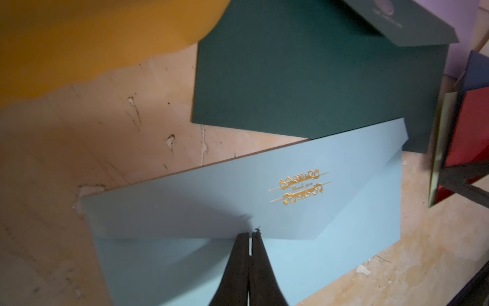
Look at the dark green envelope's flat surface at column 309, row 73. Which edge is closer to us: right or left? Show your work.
Normal (right, down, forward): [0.35, 0.15, -0.92]
Result: Left.
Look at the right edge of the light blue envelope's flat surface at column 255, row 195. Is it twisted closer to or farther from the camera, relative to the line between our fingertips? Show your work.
Normal (right, down, forward): [0.35, 0.16, -0.92]
Line between the fingertips: [1.00, 0.00, -0.01]
Result: Farther.
